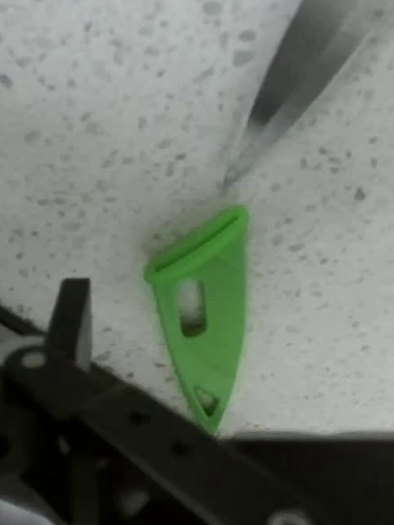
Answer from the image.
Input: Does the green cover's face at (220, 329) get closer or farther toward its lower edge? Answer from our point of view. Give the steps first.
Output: Normal (right, down, forward): x=0.24, y=0.63, z=-0.74
Result: farther
